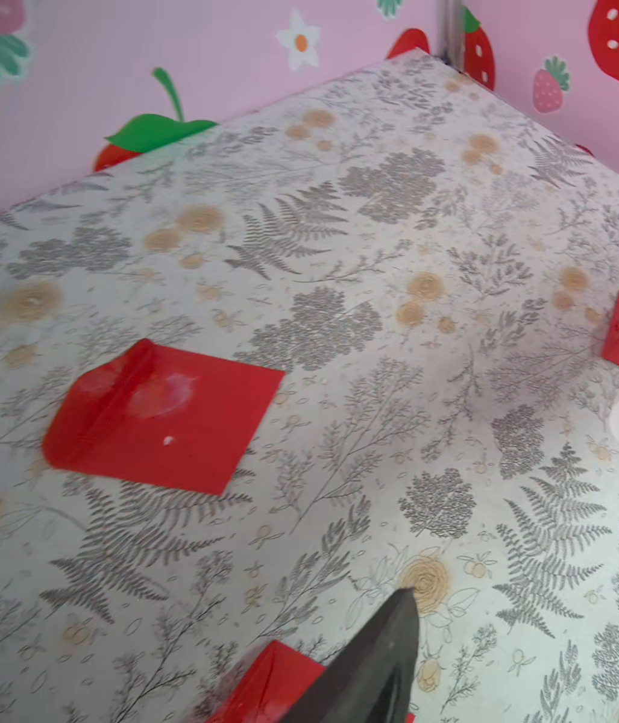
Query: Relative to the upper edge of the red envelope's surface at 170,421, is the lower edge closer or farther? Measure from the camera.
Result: Closer
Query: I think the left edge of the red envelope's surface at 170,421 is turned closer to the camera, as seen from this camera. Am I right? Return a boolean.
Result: False
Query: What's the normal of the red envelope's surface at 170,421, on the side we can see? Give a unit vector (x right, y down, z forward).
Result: (-0.24, -0.53, -0.81)
